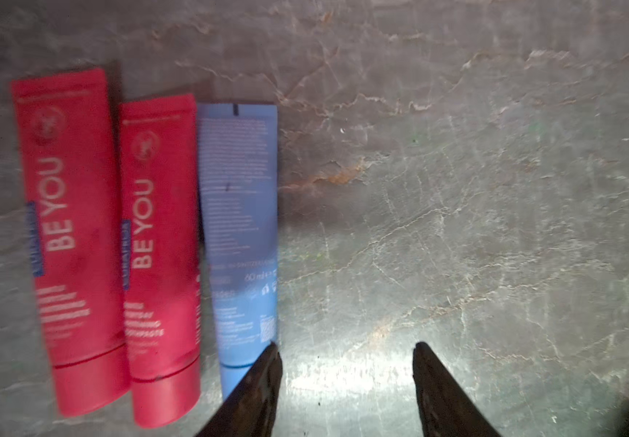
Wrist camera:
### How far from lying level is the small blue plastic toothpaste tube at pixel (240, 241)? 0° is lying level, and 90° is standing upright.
9 degrees

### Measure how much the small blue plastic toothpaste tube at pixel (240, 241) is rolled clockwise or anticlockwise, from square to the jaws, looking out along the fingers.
6 degrees anticlockwise

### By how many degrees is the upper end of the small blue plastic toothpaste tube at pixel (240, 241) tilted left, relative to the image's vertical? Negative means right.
3

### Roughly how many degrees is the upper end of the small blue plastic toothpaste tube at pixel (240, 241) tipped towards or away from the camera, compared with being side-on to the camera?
2 degrees away

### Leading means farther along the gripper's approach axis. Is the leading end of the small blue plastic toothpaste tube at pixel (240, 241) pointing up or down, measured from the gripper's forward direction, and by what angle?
58 degrees up

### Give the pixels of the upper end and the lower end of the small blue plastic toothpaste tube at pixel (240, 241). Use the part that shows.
(233, 100) and (248, 391)

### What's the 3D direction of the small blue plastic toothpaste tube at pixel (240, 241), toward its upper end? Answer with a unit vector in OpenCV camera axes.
[-0.08, -0.99, 0.09]

